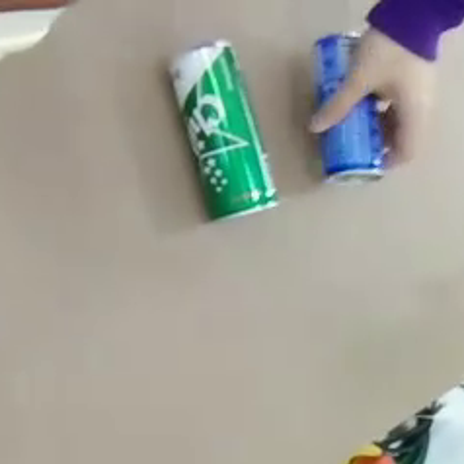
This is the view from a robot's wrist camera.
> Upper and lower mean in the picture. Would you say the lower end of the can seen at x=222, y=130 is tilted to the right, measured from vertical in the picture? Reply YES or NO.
YES
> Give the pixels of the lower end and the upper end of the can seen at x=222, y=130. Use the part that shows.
x=247, y=213 and x=196, y=47
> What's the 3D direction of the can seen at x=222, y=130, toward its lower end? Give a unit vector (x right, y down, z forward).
x=0.29, y=0.96, z=0.04
